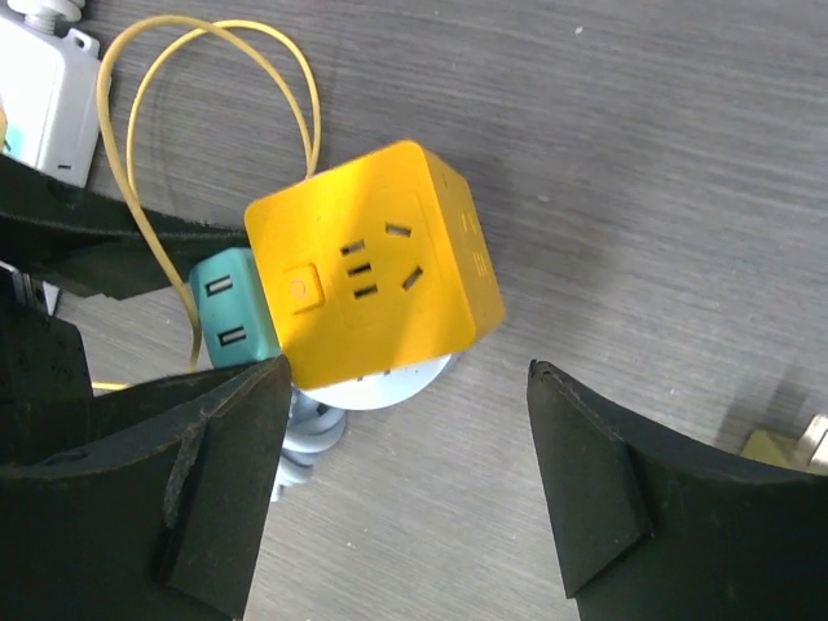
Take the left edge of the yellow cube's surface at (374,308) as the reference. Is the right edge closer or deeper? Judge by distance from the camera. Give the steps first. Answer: Normal (right, down, forward): [-0.29, 0.07, -0.96]
Result: Closer.
